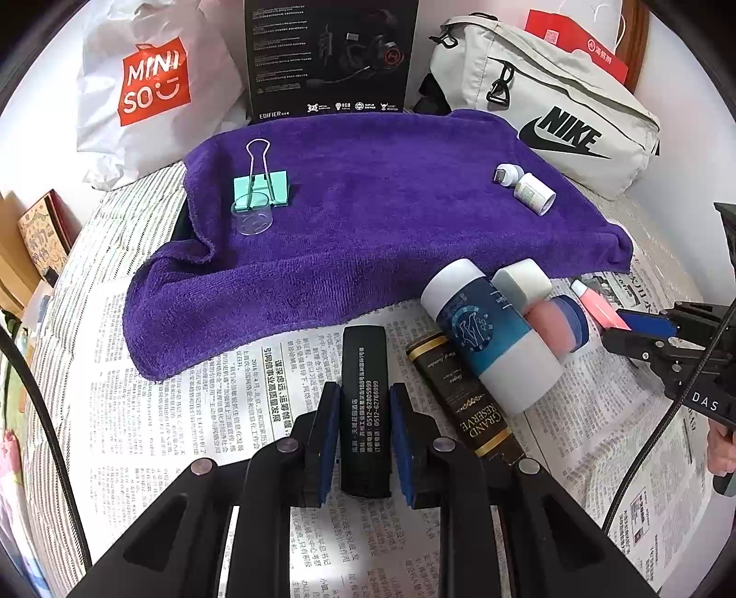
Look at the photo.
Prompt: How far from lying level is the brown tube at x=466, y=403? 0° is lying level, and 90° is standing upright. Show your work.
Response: Ends: lower x=512, y=466; upper x=418, y=339
Axis, upper to lower (right, down, forward): [0.51, 0.69, -0.51]
Up: [0.07, -0.56, -0.83]
Result: 4 degrees

